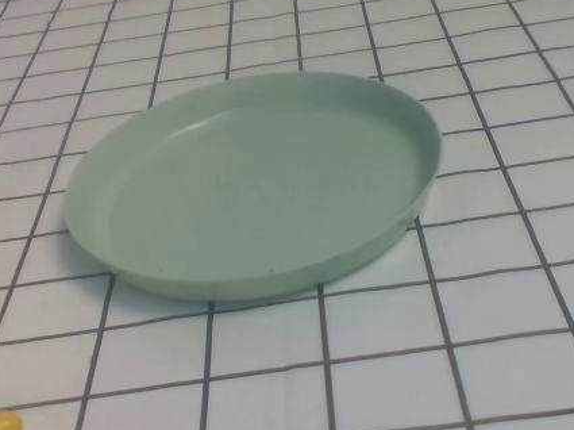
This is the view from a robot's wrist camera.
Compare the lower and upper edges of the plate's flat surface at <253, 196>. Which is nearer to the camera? the lower edge
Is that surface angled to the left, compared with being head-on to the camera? yes
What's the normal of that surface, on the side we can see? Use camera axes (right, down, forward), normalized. (-0.15, -0.79, -0.59)
